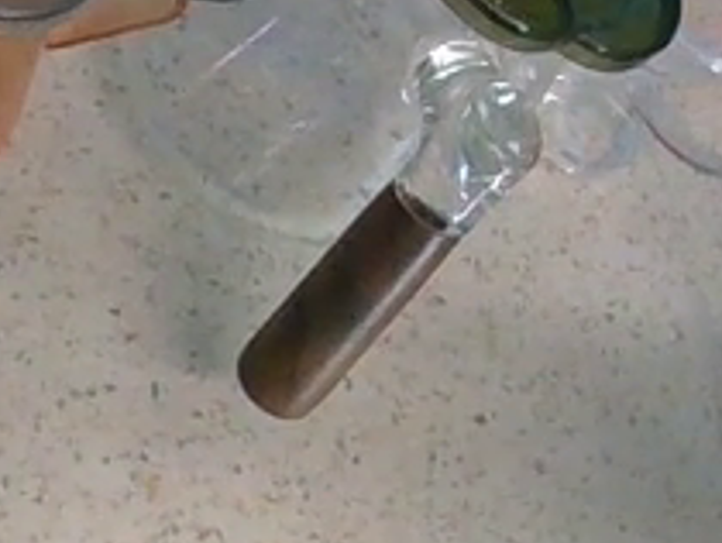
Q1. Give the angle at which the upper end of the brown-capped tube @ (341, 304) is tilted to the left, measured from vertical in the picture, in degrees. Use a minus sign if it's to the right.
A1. -40

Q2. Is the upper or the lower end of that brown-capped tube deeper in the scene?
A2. The lower end

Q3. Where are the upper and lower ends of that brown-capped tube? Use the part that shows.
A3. (423, 205) and (258, 404)

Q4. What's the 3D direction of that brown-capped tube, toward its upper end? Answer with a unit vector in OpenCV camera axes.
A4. [0.58, -0.70, -0.41]

